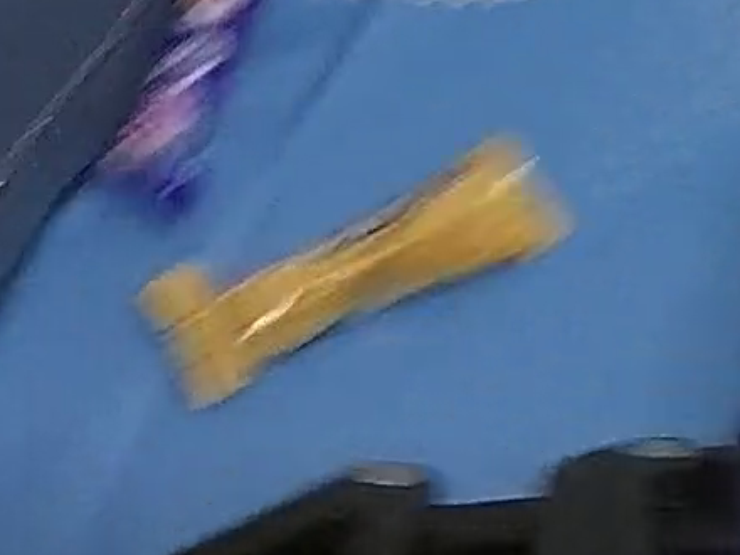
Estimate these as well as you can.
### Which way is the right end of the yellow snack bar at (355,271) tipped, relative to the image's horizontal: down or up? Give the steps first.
Ends: right (550,182); left (163,361)
Result: Up.

